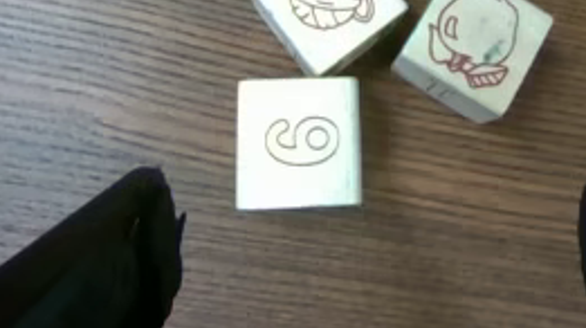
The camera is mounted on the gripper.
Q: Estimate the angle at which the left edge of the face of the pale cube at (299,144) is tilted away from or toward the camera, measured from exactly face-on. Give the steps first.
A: Normal (right, down, forward): (-0.06, -0.01, -1.00)
Result: away from the camera by 3 degrees
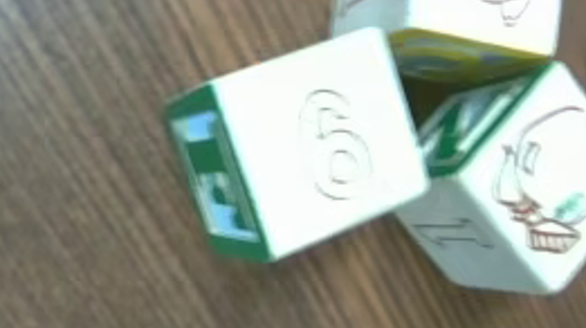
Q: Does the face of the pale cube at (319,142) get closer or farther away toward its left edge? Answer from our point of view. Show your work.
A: Normal (right, down, forward): (0.39, -0.07, -0.92)
Result: closer
